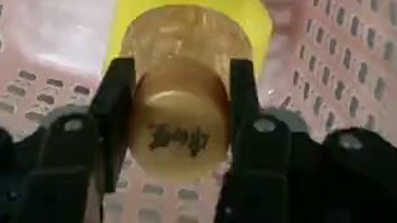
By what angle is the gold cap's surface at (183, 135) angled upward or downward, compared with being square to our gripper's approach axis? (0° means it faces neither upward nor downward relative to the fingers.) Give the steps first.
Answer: Normal (right, down, forward): [0.06, 0.48, -0.87]
Fingers: [0.04, -0.47, 0.88]
Result: 1 degree downward
